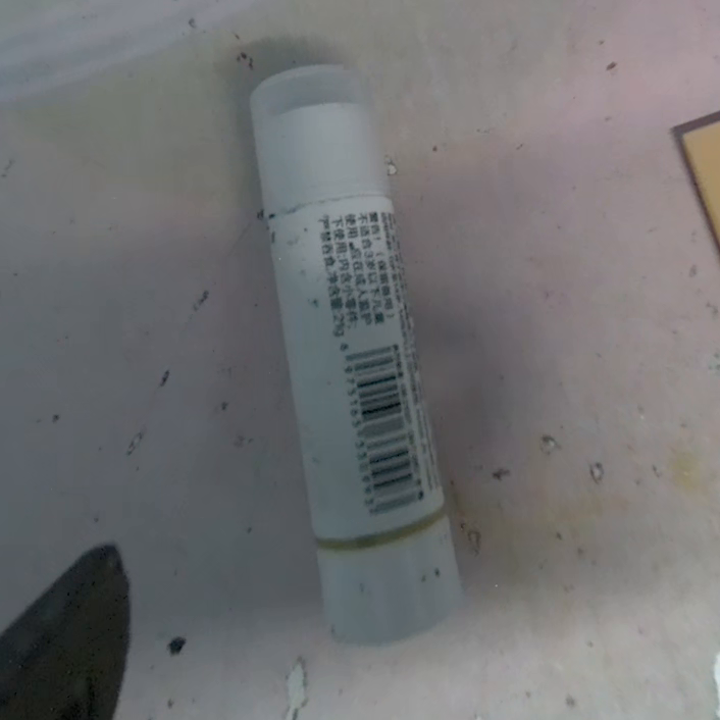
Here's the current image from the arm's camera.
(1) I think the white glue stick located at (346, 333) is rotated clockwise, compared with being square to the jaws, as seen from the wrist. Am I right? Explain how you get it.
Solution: Ends: upper (298, 68); lower (400, 638)
Axis, lower to upper (right, down, forward): x=-0.21, y=-0.98, z=-0.02
Fingers: x=0.06, y=-0.65, z=0.76
Result: no
